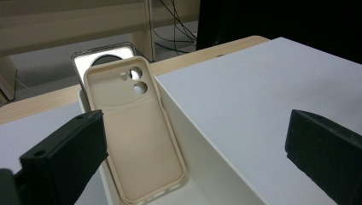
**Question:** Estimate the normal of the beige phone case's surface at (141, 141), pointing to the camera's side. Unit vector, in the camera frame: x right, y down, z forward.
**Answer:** (0.24, -0.23, -0.94)

